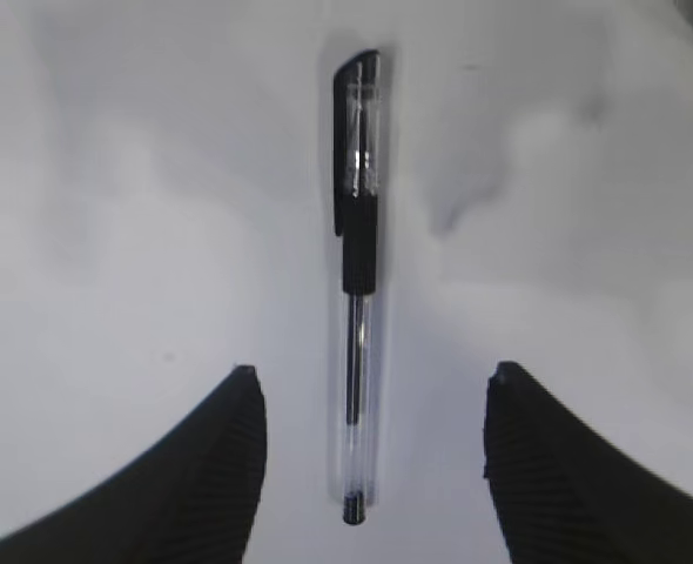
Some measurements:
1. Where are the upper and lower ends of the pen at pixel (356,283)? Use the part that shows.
(351,50) and (361,524)
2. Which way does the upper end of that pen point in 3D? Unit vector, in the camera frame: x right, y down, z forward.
(-0.03, -0.92, -0.39)
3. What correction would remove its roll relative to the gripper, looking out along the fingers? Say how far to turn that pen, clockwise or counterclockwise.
turn it 1 degree CW
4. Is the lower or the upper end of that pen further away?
lower
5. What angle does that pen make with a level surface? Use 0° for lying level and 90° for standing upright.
4 degrees
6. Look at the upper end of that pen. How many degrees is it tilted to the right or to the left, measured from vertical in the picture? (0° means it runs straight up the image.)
1 degree left
